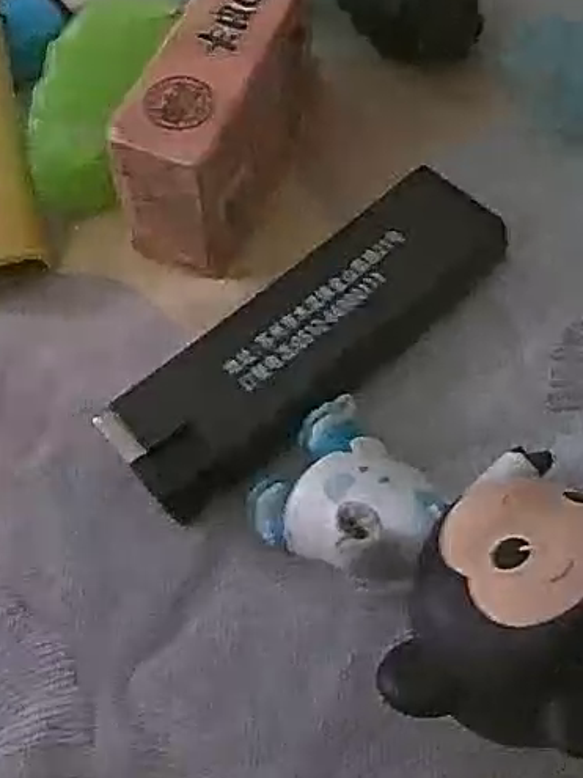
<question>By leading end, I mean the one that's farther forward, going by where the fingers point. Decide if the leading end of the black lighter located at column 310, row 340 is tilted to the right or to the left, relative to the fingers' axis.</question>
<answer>Right</answer>
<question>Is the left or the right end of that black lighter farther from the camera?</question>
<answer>Right</answer>
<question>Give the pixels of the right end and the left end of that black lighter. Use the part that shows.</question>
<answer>column 475, row 190 and column 138, row 481</answer>
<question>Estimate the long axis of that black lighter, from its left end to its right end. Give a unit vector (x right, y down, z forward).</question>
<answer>(0.73, -0.65, 0.21)</answer>
